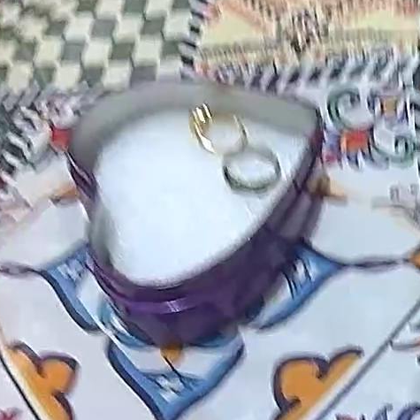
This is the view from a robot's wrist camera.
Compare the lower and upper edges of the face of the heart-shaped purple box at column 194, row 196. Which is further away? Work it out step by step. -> Normal (right, down, forward): x=-0.17, y=-0.68, z=-0.71
Result: Upper.
